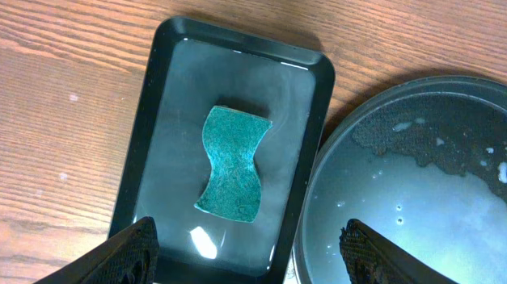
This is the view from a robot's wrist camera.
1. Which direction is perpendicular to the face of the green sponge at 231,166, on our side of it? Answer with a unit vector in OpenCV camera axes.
[0.05, 0.02, -1.00]
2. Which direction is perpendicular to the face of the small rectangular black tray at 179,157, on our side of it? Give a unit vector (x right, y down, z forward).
[0.05, 0.04, -1.00]
